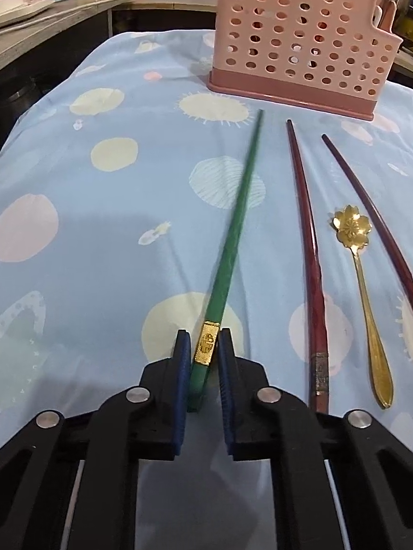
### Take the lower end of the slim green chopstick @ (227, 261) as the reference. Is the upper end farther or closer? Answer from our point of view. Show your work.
Ends: upper (262, 110); lower (187, 411)
Axis, lower to upper (right, down, forward): [0.24, -0.83, 0.51]
Result: Farther

